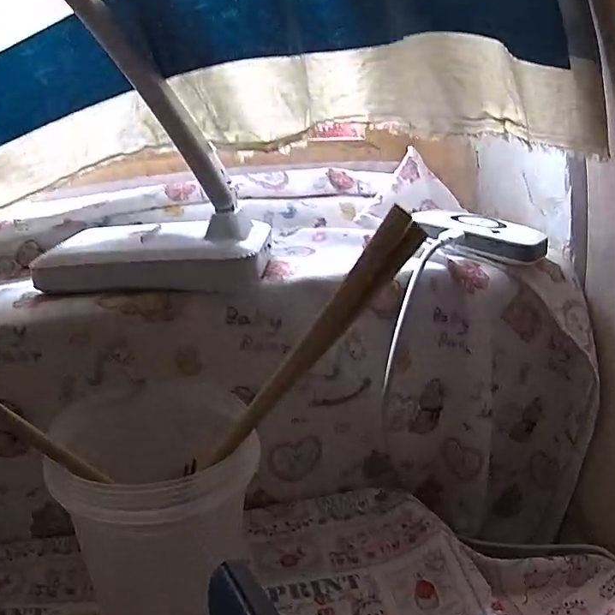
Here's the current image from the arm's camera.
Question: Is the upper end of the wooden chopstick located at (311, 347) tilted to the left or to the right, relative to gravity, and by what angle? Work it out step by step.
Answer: Ends: upper (412, 217); lower (201, 472)
Axis, lower to upper (right, down, forward): (0.59, -0.74, -0.32)
Up: (-0.01, -0.95, -0.30)
Result: 37 degrees right

